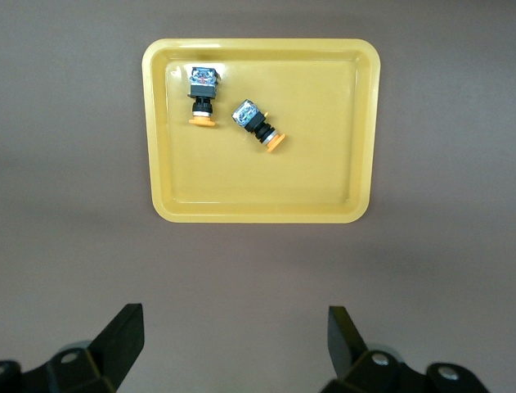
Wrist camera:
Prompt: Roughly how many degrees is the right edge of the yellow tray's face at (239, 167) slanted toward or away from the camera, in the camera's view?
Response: toward the camera by 4°

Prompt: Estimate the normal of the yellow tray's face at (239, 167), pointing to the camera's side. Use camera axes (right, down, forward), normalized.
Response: (-0.02, 0.24, -0.97)

